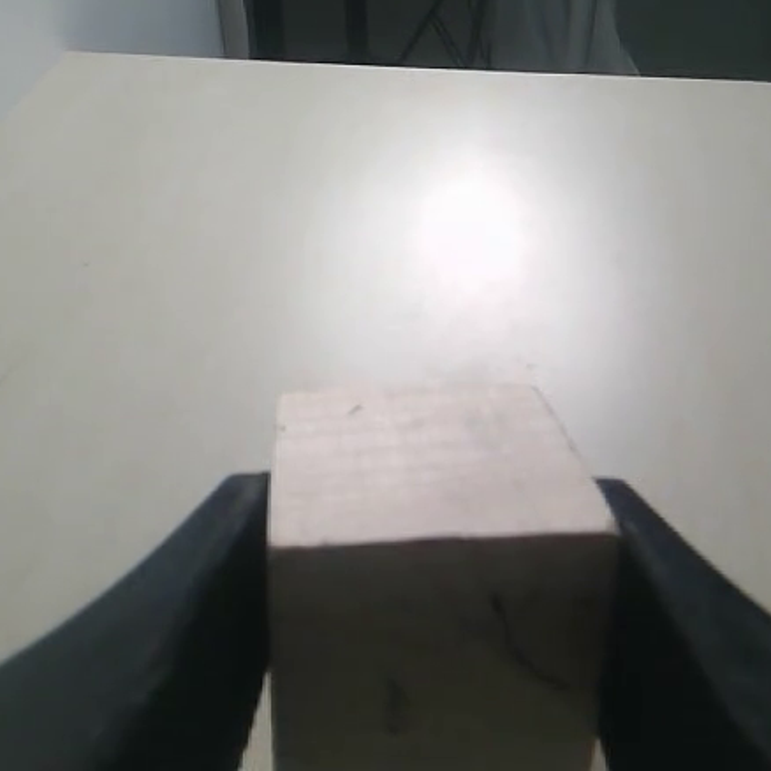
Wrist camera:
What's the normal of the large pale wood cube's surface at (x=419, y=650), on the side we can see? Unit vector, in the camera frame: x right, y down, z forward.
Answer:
x=0.07, y=0.43, z=-0.90
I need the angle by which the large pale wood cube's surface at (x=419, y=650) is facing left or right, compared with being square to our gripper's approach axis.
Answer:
Right by 7 degrees
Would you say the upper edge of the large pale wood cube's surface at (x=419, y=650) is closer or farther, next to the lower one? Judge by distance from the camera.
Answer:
Closer
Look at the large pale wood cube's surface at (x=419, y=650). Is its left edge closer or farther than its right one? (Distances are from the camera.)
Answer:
Closer
